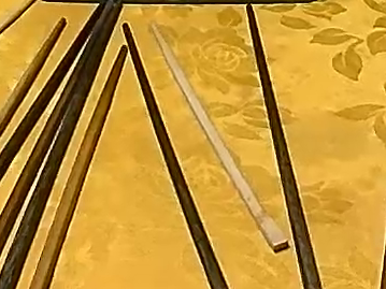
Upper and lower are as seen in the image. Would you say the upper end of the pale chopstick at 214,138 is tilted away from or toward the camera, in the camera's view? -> Away from the camera.
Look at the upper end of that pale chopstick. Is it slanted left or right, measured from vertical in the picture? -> Left.
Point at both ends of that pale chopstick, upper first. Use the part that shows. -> 151,23 and 281,251
